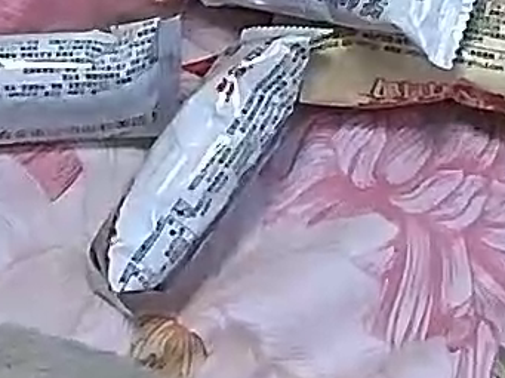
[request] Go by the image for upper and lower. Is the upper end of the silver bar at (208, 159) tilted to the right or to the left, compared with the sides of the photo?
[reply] Right
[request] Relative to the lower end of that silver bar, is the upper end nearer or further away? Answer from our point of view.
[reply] Further away
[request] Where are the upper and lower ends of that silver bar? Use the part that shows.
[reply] (308, 20) and (108, 296)
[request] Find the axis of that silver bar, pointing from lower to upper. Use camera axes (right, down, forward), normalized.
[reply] [0.56, -0.81, 0.19]
